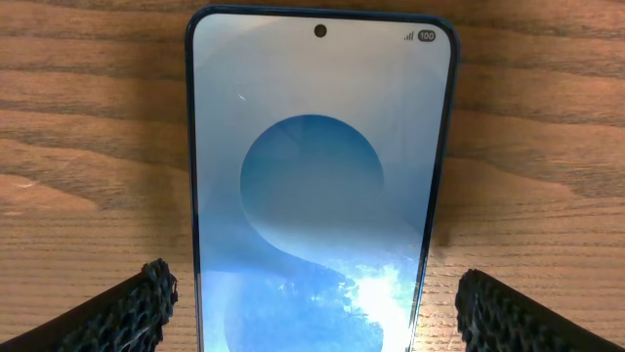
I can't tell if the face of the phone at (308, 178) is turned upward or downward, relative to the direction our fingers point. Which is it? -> up
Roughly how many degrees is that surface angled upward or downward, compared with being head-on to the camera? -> 14° down
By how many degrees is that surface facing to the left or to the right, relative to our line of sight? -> 3° left
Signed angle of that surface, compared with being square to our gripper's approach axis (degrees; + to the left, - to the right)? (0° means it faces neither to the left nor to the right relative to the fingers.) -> 2
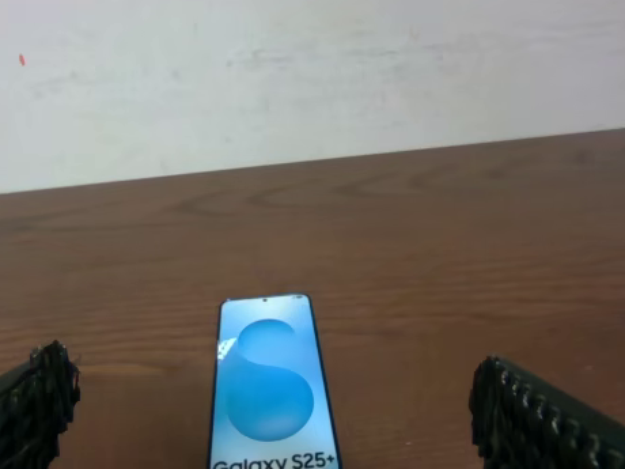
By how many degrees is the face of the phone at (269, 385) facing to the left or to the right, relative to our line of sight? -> 5° left
